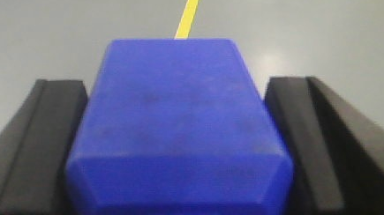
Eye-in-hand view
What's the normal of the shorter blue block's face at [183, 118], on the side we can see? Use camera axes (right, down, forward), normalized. (0.05, -0.78, -0.63)
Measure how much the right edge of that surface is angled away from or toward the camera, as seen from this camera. 3 degrees away
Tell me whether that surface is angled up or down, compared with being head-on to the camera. up
